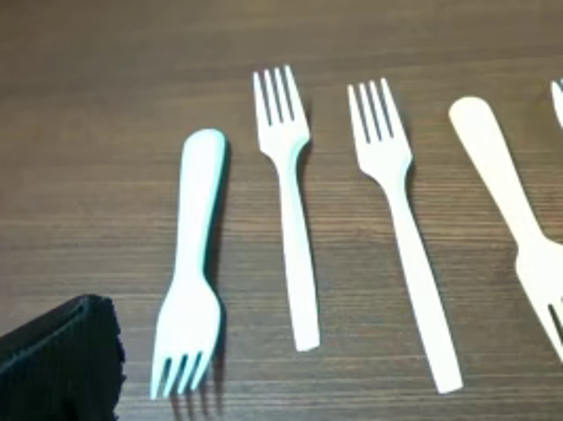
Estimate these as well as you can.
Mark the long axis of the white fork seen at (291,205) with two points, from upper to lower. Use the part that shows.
(275,67) and (308,349)
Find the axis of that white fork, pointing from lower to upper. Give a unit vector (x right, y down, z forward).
x=-0.09, y=-0.72, z=0.69
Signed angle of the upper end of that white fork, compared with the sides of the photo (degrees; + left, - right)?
7
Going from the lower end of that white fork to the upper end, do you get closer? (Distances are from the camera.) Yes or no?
no
